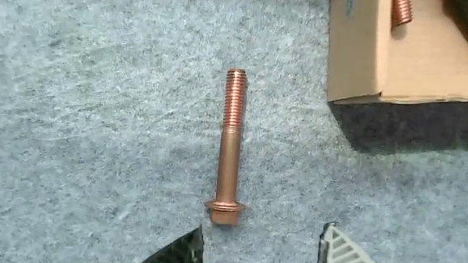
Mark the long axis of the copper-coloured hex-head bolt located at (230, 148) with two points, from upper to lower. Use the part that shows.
(236, 68) and (223, 224)
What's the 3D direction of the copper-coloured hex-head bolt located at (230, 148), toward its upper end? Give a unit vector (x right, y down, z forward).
[0.08, -1.00, 0.03]
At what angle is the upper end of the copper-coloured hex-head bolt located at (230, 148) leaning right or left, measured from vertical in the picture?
right by 5 degrees
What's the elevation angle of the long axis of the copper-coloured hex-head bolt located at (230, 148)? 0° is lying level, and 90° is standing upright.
3 degrees
